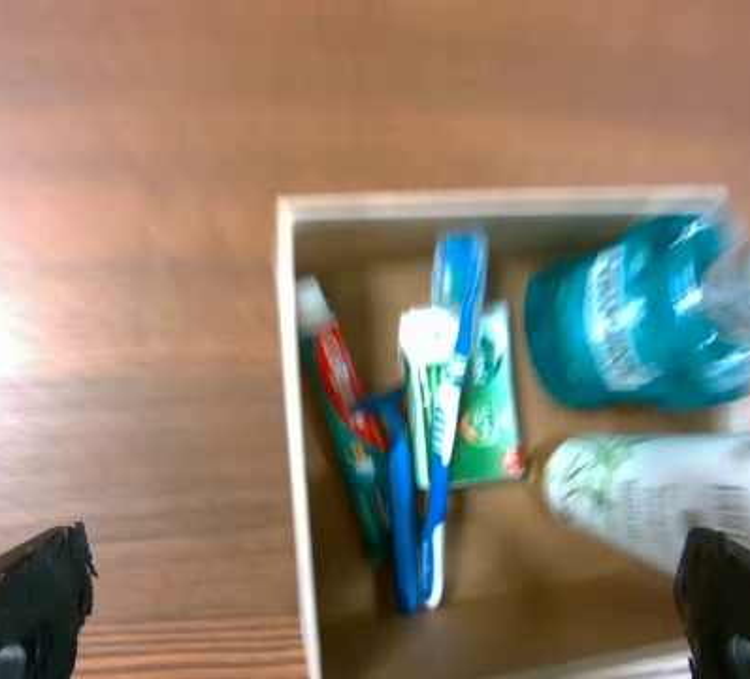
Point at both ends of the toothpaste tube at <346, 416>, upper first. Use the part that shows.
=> <303, 278> and <390, 559>
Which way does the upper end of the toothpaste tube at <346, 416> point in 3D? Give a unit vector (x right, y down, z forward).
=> x=-0.30, y=-0.95, z=0.06
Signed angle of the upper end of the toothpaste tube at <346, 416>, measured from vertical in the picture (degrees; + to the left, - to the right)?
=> 17
